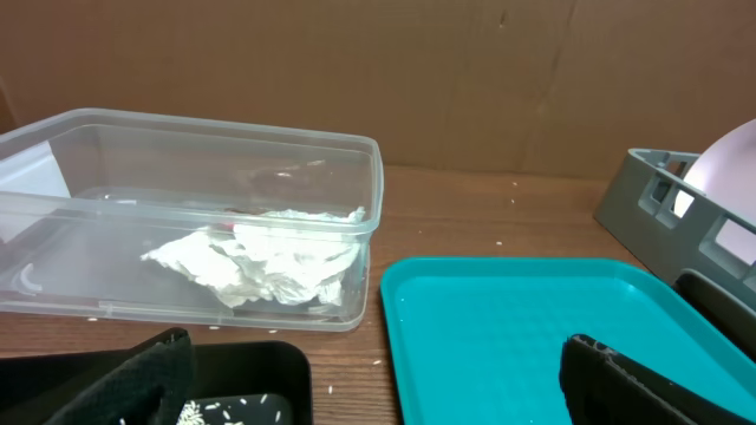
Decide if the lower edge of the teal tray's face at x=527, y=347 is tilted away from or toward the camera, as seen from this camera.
Toward
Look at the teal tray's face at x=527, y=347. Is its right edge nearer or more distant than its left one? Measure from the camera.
More distant
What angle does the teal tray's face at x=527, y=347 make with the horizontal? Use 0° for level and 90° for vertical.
1 degree
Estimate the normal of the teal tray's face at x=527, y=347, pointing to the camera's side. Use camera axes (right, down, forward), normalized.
[0.12, -0.86, -0.50]
